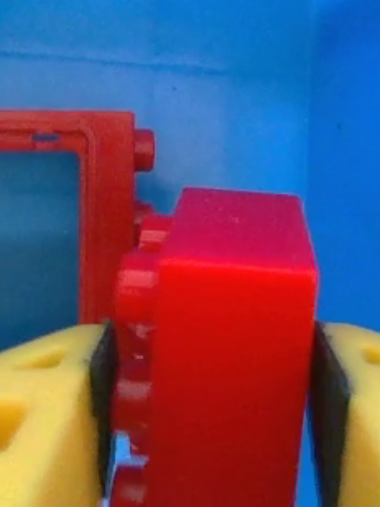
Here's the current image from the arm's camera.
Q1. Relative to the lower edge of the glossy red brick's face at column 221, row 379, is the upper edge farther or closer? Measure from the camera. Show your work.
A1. Normal (right, down, forward): x=-0.06, y=0.36, z=-0.93
Result: closer

